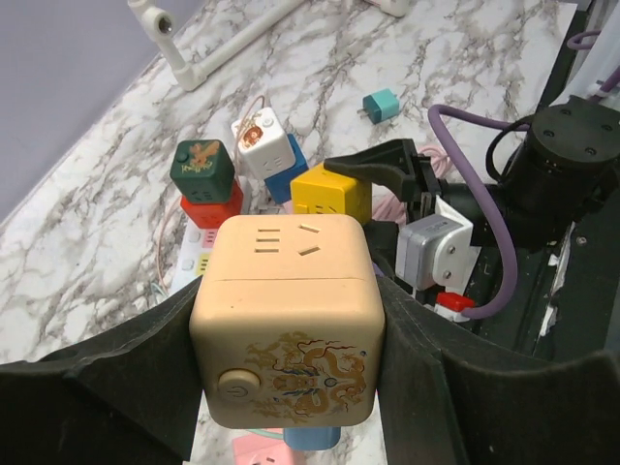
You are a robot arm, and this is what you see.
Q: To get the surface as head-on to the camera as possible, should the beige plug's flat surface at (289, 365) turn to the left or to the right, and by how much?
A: turn it right by 3°
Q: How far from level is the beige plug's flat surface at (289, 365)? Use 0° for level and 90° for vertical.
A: 56°
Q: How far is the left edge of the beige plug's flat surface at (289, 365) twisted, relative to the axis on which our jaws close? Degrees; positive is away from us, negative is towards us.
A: -1
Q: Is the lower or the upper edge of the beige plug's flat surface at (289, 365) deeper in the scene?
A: lower
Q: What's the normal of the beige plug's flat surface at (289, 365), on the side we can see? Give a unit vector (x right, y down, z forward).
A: x=0.01, y=0.48, z=-0.88
